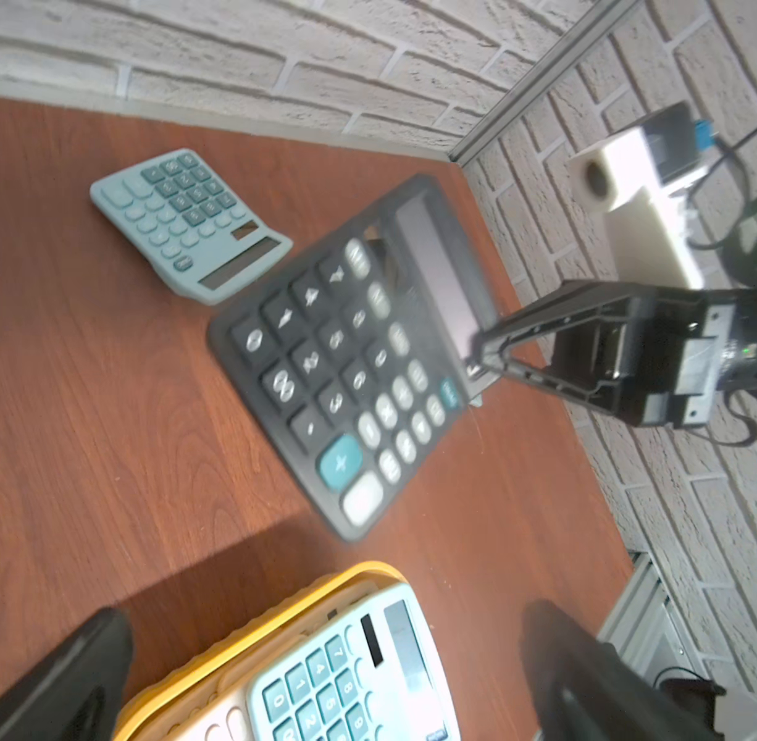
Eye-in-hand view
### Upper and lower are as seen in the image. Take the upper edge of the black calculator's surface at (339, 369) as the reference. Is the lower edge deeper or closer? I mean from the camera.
closer

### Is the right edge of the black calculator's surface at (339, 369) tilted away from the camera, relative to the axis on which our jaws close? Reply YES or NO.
YES

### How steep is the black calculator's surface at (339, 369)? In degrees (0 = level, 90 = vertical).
12°

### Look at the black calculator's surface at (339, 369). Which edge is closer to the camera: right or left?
left

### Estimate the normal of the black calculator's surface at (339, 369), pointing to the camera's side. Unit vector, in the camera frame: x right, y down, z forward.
[0.71, -0.14, -0.69]

